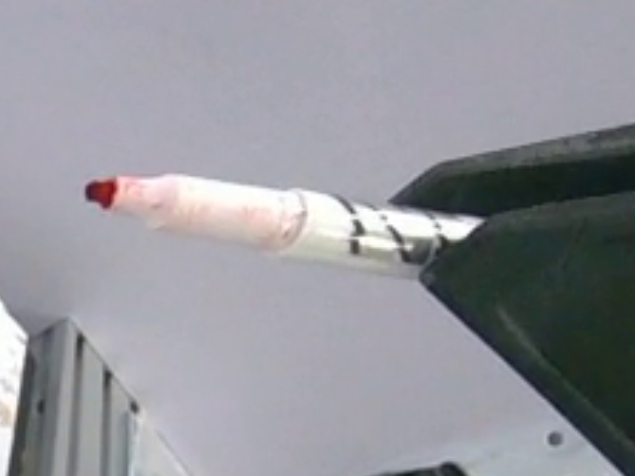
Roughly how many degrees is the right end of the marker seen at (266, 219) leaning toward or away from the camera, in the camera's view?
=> 30 degrees away
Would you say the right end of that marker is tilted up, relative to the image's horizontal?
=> No
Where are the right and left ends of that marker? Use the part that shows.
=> (466, 254) and (86, 187)
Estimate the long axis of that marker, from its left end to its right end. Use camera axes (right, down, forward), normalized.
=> (0.82, 0.22, 0.53)
